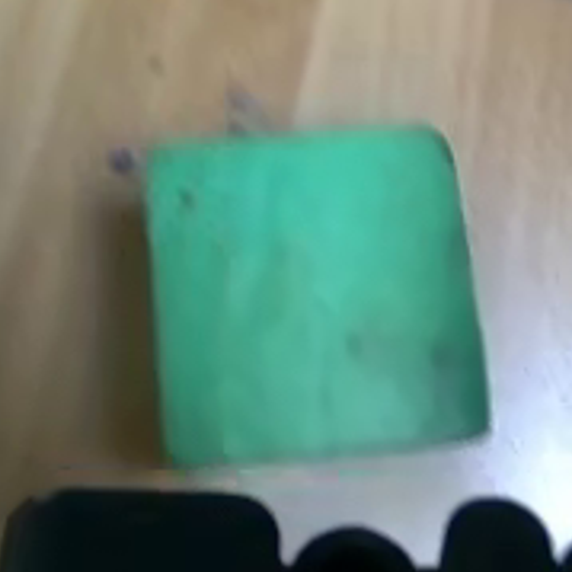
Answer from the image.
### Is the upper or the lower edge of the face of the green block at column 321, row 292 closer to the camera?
the lower edge

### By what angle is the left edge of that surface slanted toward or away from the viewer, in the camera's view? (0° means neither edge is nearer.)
toward the viewer by 5°

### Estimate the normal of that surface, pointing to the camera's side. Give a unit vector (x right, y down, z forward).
(0.06, -0.17, -0.98)

